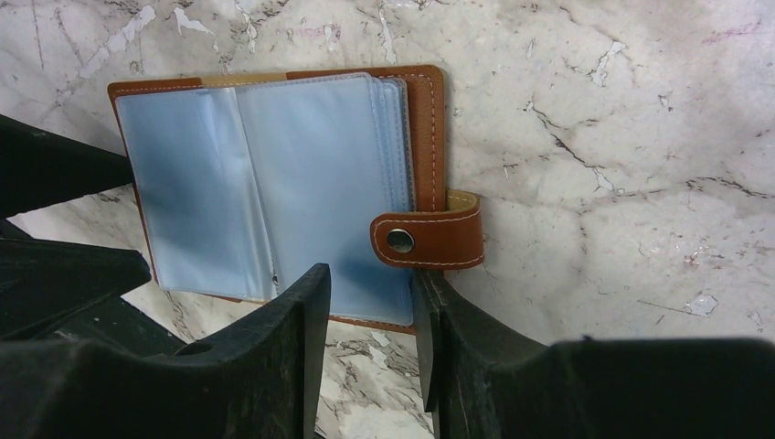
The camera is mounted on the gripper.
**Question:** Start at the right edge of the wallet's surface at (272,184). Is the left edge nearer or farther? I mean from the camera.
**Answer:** Farther

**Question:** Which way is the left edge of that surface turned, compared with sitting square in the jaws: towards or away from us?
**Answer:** Away from us

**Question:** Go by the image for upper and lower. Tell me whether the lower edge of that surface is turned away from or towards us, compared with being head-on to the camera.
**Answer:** Away from us

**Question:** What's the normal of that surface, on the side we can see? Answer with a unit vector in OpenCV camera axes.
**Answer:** (-0.37, 0.33, -0.87)

